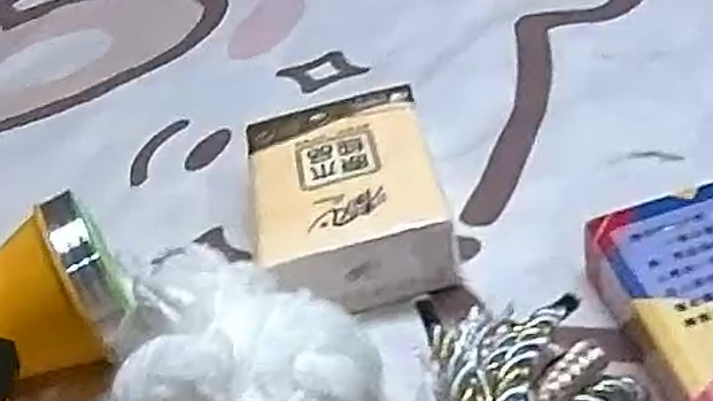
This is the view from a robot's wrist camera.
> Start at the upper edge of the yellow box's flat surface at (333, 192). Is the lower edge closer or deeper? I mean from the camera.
closer
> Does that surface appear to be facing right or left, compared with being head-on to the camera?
left
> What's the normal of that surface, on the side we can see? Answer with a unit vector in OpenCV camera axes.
[-0.24, -0.76, -0.60]
